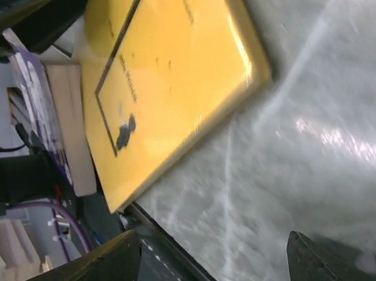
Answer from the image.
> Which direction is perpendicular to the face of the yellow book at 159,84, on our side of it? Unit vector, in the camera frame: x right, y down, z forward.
[-0.83, 0.10, -0.55]
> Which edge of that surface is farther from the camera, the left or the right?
the left edge
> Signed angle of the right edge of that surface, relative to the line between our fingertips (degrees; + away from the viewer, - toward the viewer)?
-49
